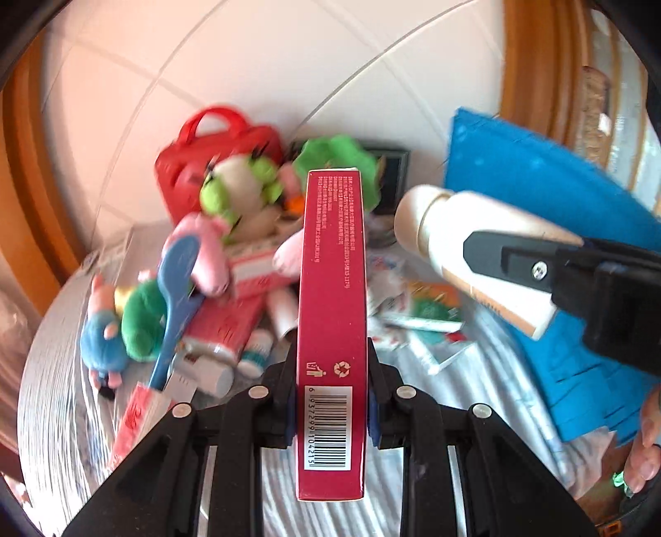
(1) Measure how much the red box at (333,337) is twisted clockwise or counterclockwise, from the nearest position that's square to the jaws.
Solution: 0°
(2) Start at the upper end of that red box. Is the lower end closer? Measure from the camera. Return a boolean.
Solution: True
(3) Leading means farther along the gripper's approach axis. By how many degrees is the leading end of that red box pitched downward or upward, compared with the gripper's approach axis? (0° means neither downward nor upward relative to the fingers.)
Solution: Upward by 55°
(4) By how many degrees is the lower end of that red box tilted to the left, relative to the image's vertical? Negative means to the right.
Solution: 0
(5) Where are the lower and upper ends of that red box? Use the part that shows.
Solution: (332,501) and (333,169)
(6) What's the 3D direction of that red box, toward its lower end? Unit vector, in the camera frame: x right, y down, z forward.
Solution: x=-0.01, y=0.92, z=-0.38
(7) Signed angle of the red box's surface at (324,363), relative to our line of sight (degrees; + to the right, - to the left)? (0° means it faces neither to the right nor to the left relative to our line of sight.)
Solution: -3
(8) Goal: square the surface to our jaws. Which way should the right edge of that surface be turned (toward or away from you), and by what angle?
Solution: Turn it away from me by 3°
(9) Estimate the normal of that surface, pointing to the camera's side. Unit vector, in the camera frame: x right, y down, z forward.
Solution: x=-0.03, y=-0.37, z=-0.93
